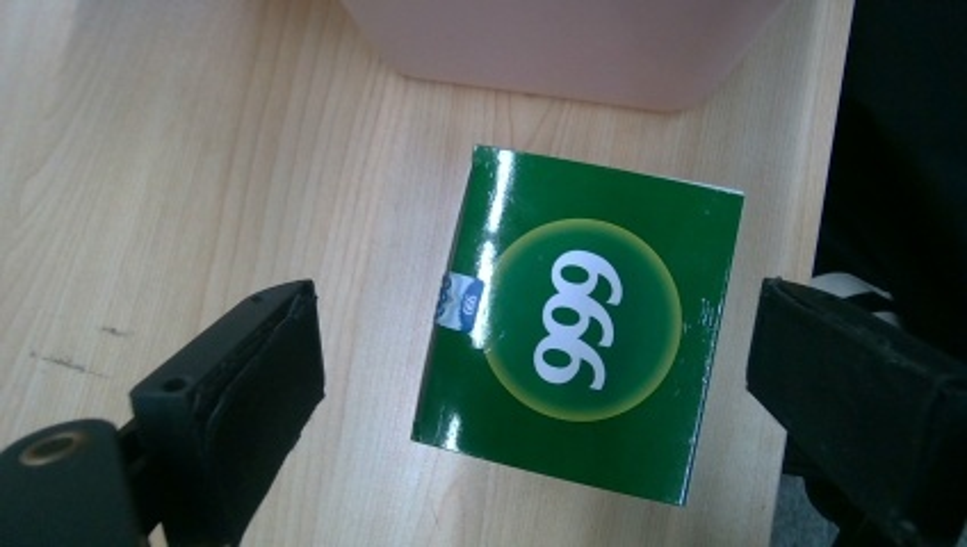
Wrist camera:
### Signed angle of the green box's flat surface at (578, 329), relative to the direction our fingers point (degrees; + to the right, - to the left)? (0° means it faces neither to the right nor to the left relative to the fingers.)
-6

